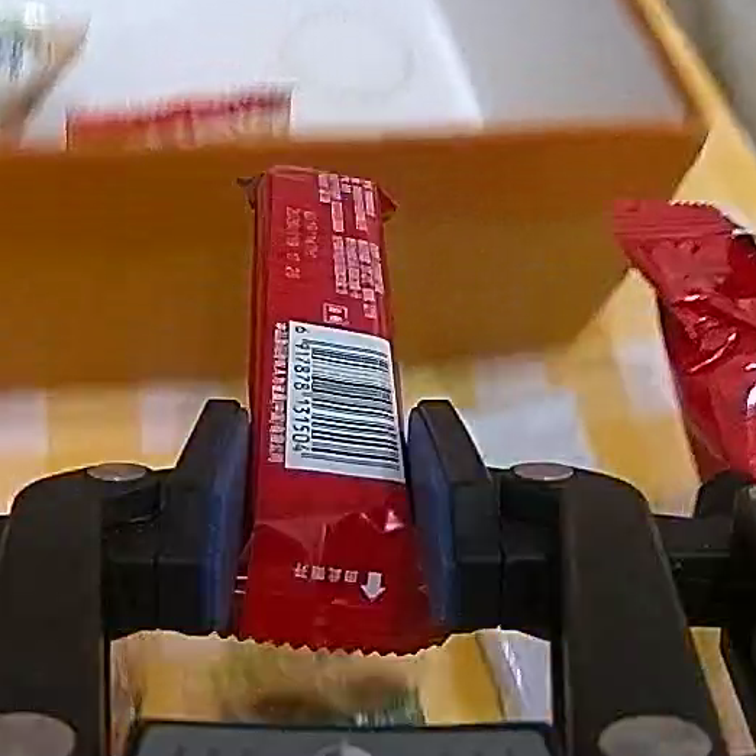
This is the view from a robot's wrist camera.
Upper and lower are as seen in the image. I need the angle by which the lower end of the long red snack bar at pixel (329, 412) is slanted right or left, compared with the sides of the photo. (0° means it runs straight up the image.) right by 2 deg
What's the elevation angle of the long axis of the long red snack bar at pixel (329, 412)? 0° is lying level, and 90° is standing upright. 15 deg
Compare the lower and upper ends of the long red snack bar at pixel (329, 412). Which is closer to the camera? lower
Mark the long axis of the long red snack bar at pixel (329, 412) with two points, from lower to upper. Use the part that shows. (336, 655) and (322, 167)
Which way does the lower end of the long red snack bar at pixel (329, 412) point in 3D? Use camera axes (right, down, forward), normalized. (0.05, 0.71, -0.71)
